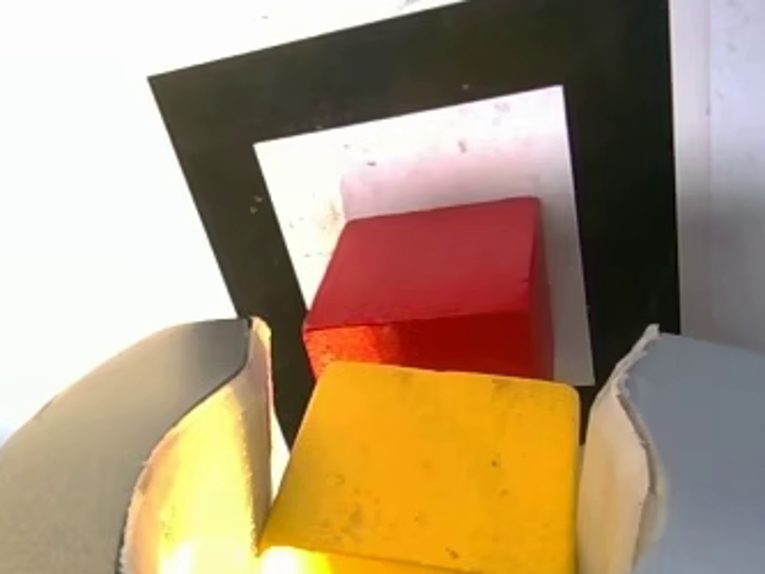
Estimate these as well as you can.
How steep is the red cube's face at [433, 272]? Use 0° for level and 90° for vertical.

88°

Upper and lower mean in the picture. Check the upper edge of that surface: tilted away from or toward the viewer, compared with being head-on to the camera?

away

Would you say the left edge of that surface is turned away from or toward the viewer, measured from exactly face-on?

away

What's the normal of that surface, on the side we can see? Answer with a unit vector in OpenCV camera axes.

(-0.22, -0.81, -0.54)

